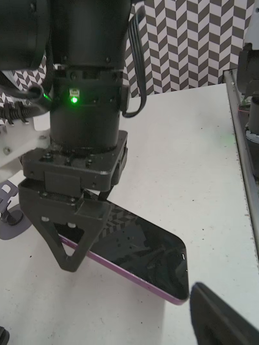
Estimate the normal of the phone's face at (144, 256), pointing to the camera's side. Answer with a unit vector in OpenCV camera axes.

x=0.34, y=-0.69, z=-0.64

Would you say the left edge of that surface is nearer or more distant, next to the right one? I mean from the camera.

nearer

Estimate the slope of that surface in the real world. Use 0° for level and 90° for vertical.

30 deg

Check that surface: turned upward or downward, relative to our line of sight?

up

